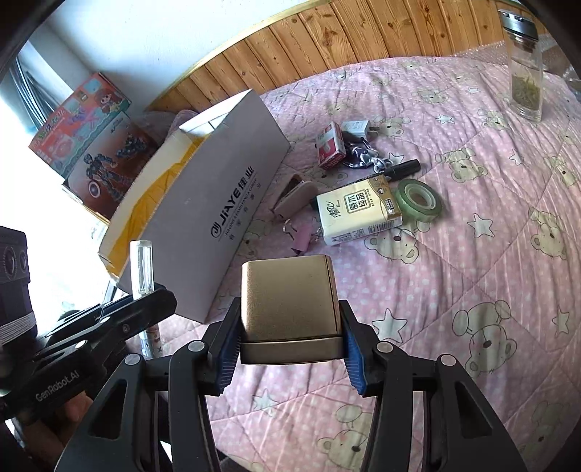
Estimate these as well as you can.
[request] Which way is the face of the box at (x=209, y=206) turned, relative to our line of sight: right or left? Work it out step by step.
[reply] Normal (right, down, forward): [0.84, 0.09, -0.53]
Result: Right.
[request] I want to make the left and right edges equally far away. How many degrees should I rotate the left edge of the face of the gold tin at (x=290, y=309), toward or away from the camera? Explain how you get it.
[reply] Normal (right, down, forward): [-0.12, -0.48, -0.87]
Result: Turn it 7° toward the camera.
